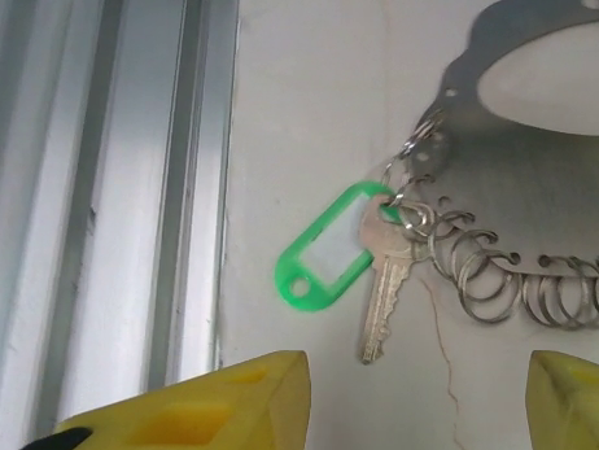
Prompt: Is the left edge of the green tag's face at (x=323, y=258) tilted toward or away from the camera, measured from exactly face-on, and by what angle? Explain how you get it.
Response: Normal (right, down, forward): [-0.12, -0.27, -0.96]
Result: away from the camera by 4 degrees

